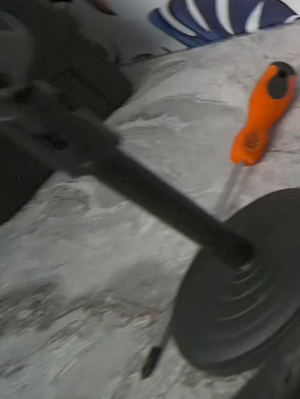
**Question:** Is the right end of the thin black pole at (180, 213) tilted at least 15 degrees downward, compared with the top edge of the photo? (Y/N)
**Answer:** Y

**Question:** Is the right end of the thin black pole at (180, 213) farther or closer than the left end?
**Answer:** Farther.

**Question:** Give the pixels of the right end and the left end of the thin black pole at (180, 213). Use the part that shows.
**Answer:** (249, 261) and (103, 159)

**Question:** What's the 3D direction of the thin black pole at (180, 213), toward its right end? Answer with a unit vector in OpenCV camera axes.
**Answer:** (0.66, 0.57, 0.50)

